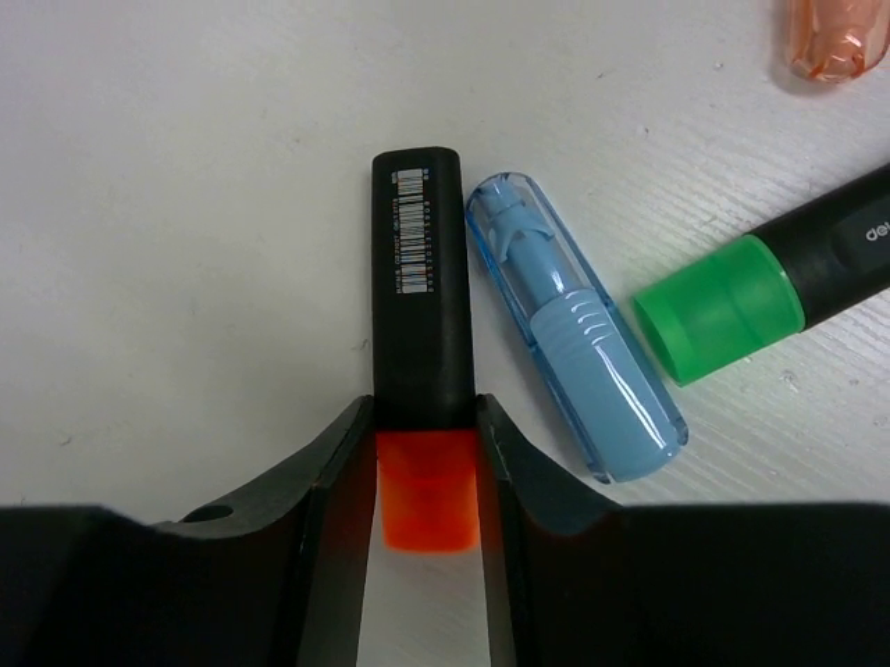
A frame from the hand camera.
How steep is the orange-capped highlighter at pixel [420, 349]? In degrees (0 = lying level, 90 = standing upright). 2°
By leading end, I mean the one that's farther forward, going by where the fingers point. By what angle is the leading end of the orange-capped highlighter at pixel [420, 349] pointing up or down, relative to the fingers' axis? Up by 38°
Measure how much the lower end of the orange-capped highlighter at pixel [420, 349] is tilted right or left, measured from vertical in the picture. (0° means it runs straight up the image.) Right by 2°
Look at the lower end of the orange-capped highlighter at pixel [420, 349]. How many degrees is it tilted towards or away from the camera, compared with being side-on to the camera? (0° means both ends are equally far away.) Towards by 1°
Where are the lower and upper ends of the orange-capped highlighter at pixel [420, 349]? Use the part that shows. [427, 552] and [413, 148]
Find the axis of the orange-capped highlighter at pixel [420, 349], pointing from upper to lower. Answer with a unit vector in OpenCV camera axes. (0.04, 1.00, -0.05)
